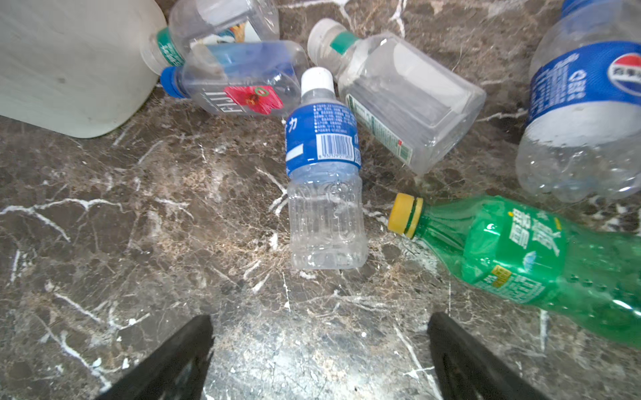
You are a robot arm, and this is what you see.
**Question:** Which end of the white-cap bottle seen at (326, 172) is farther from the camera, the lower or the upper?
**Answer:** Upper.

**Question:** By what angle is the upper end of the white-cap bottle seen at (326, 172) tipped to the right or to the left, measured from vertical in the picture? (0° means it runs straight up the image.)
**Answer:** Left by 6 degrees.

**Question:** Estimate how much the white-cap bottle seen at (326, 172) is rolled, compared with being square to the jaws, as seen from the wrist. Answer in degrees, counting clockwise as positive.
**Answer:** -7

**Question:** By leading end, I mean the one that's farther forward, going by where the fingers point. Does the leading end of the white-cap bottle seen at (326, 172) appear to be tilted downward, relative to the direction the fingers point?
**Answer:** No.

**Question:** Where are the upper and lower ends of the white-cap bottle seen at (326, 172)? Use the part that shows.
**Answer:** (315, 67) and (336, 269)

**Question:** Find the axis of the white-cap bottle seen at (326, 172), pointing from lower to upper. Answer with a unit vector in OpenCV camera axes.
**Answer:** (-0.11, -0.99, 0.13)

